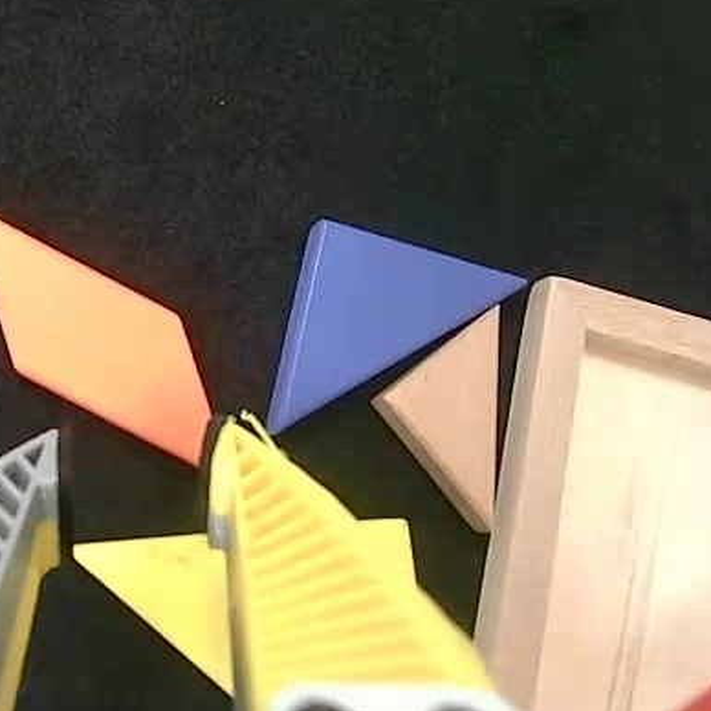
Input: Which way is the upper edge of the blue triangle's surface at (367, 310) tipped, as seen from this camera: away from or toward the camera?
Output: away
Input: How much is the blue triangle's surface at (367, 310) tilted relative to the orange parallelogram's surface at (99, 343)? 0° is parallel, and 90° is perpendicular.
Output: 1°
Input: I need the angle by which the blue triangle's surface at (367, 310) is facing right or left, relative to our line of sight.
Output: right by 24°
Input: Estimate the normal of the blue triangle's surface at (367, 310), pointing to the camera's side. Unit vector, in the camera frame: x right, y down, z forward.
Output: (0.38, -0.14, -0.91)
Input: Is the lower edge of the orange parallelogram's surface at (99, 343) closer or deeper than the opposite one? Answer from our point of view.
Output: closer
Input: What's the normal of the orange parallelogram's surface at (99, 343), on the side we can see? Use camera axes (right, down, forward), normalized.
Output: (0.36, -0.14, -0.92)
